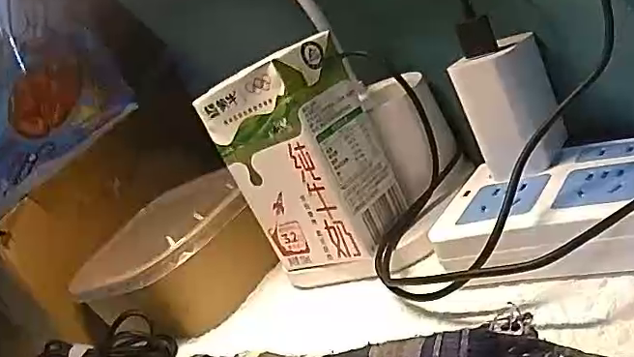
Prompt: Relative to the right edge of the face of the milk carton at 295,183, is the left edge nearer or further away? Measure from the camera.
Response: Further away.

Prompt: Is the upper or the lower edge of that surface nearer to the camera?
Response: Upper.

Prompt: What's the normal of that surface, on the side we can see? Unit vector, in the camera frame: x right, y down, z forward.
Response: [-0.61, 0.44, -0.65]

